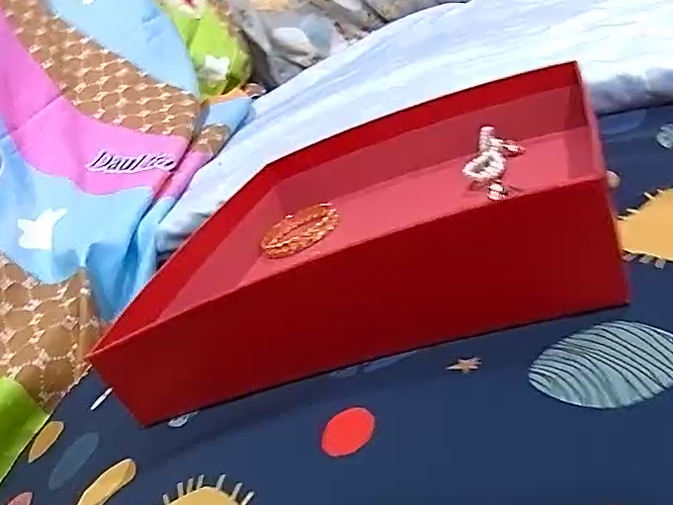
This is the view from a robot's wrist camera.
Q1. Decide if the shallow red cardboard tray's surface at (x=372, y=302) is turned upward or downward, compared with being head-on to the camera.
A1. Down

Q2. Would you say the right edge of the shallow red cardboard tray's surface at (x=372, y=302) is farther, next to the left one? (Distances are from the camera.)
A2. Nope

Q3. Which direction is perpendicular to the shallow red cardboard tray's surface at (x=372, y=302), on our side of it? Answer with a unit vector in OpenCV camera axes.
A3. x=-0.26, y=0.51, z=-0.82

